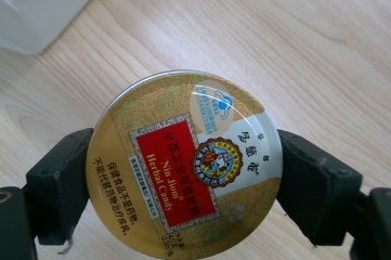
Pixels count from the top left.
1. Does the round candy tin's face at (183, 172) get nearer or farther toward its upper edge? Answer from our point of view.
Nearer.
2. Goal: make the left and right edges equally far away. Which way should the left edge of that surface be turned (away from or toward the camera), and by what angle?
Turn it 7° away from the camera.
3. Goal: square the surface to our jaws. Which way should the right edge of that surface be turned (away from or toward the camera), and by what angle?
Turn it 1° toward the camera.
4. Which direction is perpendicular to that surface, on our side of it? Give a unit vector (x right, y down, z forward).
(0.17, 0.16, -0.97)
